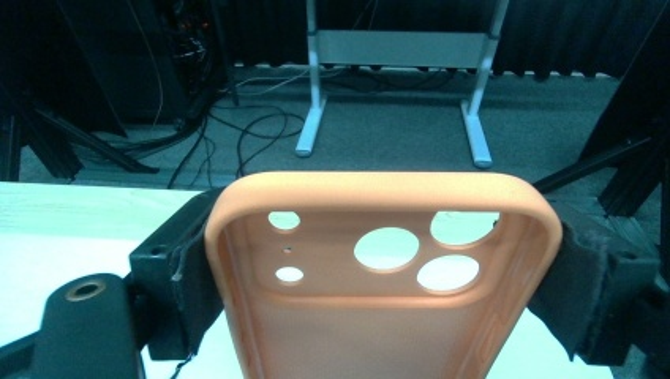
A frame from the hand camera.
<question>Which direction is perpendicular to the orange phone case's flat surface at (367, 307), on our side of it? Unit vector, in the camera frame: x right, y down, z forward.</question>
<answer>x=0.00, y=0.48, z=-0.88</answer>
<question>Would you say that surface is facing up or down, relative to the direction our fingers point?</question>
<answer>Down.</answer>
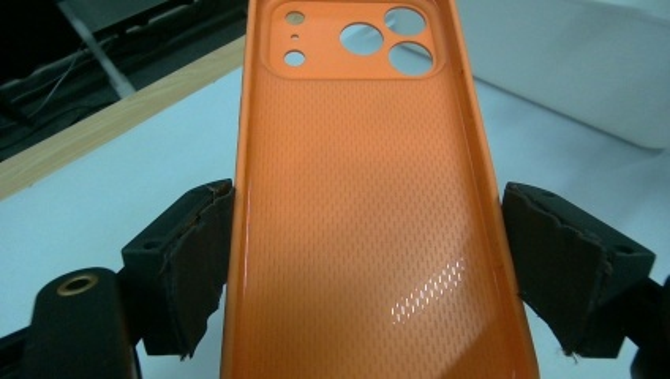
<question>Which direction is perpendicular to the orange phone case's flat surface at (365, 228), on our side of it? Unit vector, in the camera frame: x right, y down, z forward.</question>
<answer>x=0.03, y=-0.35, z=-0.94</answer>
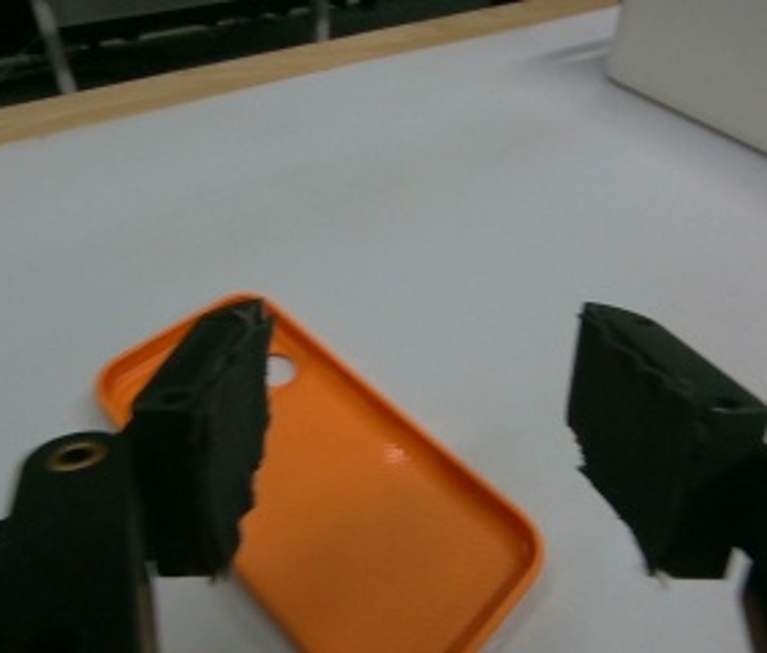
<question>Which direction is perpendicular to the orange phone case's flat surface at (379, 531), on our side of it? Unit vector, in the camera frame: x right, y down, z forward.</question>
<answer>x=0.07, y=-0.70, z=-0.71</answer>
